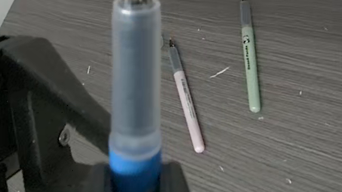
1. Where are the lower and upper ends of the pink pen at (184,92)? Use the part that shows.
(200,152) and (168,37)
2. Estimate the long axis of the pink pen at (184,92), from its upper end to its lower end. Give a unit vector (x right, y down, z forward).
(0.22, 0.84, -0.49)
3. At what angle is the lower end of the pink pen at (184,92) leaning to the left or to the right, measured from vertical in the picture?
Right by 15°
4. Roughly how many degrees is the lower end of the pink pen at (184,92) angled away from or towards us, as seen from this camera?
Towards by 30°
